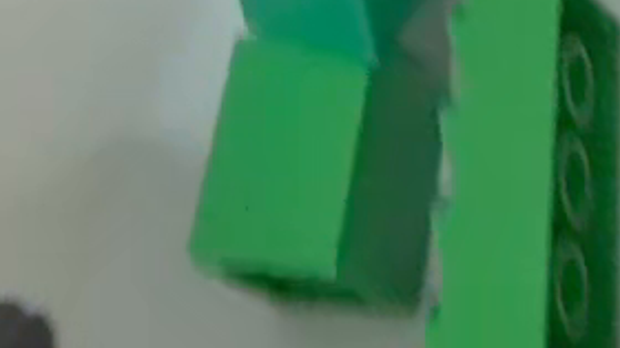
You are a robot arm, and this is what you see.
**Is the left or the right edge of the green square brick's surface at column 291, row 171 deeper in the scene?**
the left edge

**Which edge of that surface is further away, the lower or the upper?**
the upper edge

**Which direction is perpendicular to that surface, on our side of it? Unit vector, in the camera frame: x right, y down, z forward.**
[-0.51, -0.28, -0.81]

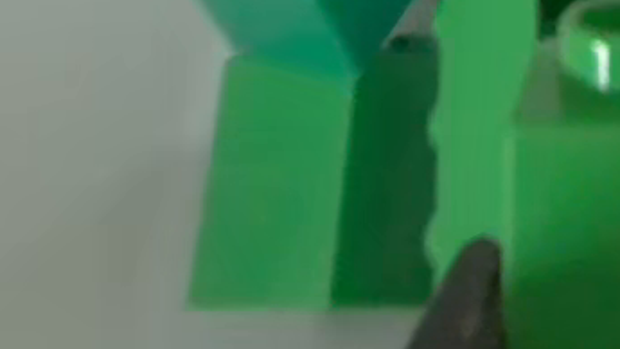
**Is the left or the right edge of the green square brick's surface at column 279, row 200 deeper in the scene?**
the left edge

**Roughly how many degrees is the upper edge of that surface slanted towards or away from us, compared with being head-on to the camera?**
7 degrees away from us

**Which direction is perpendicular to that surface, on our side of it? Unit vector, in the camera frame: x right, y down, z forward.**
[-0.67, -0.10, -0.74]

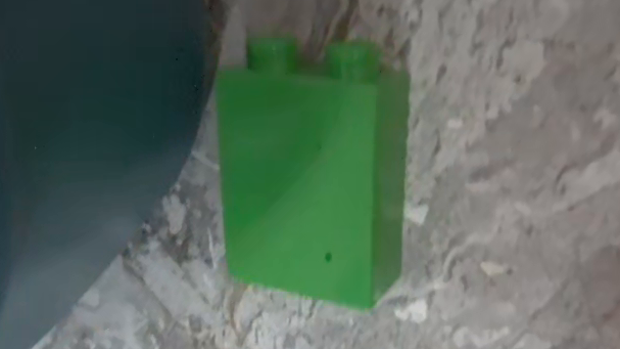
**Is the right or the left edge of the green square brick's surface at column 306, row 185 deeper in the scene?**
the left edge

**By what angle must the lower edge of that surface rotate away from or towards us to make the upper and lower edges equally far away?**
turn it 18 degrees towards us

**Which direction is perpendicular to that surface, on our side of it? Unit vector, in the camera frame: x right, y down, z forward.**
[-0.45, 0.26, -0.85]

